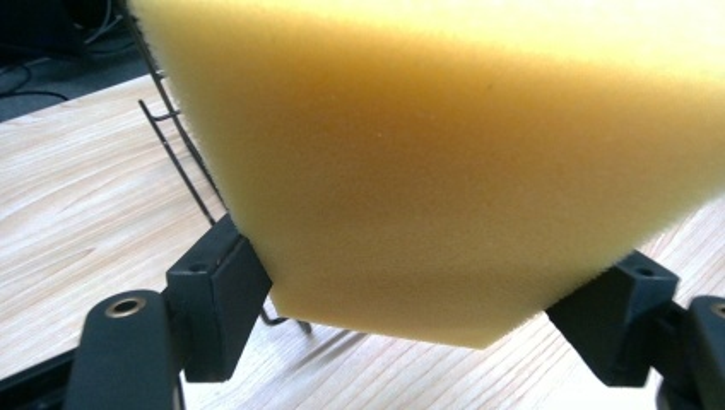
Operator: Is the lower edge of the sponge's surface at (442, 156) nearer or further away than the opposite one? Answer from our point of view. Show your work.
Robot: Normal (right, down, forward): x=-0.16, y=0.81, z=-0.56
Result: Further away.
